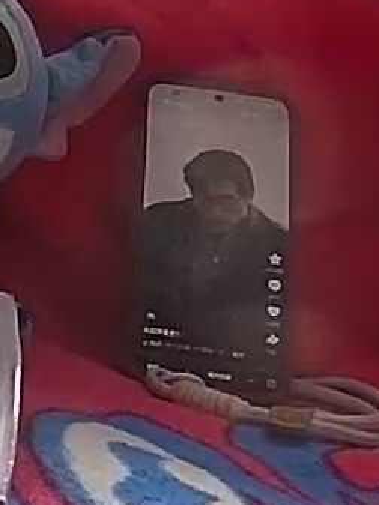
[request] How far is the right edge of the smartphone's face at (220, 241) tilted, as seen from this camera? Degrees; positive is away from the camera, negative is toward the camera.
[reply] 10
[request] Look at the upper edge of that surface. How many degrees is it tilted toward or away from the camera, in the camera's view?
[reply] 22 degrees away
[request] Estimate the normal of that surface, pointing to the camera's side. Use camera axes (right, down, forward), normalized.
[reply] [0.13, -0.35, -0.93]
